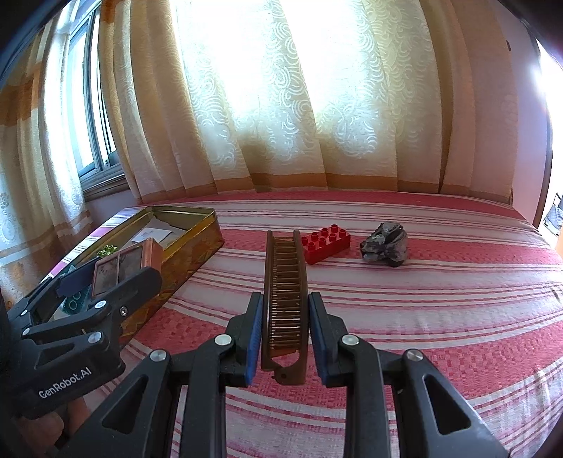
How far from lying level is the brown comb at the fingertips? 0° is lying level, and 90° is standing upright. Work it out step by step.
Ends: lower (284, 385); upper (285, 230)
Axis, upper to lower (right, down, forward): x=-0.02, y=0.73, z=-0.69
Up: x=-0.12, y=-0.86, z=-0.49
Result: 16°
